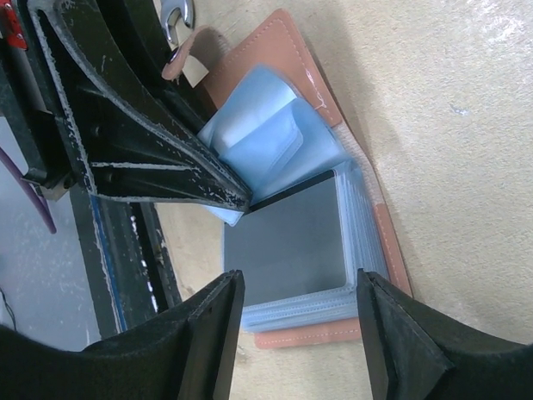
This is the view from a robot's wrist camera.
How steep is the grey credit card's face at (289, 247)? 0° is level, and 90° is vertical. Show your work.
Normal (right, down, forward): [-0.72, -0.17, -0.67]
Up: [-0.69, 0.05, -0.72]
Result: 13 degrees
